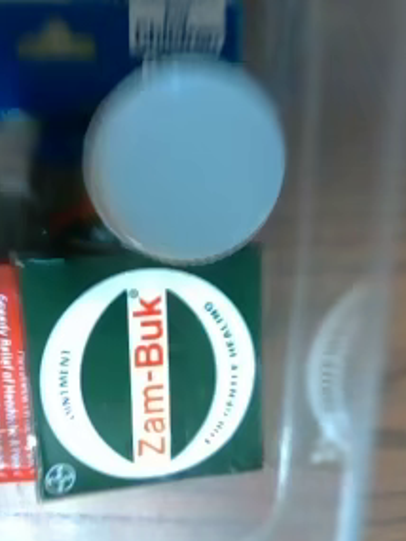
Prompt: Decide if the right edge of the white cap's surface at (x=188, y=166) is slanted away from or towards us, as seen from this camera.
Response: away

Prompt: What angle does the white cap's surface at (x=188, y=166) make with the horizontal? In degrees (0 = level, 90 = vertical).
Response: 3 deg

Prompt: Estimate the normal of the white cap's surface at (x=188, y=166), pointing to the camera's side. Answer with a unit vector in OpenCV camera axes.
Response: x=0.17, y=0.18, z=-0.97

